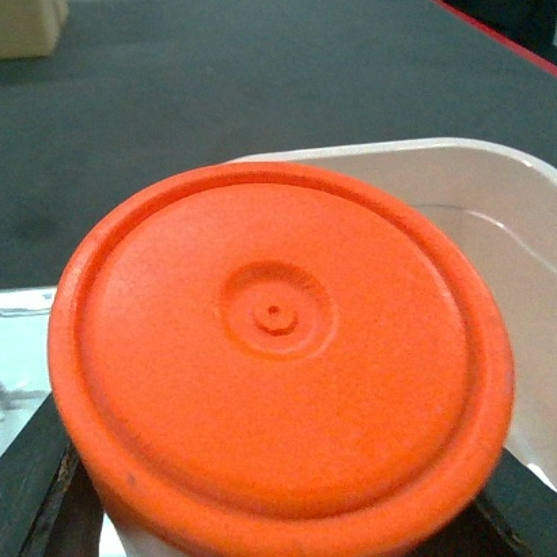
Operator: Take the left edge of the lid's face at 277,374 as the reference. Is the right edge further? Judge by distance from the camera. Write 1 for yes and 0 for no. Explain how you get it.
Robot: Normal (right, down, forward): (0.14, -0.35, -0.93)
Result: 1
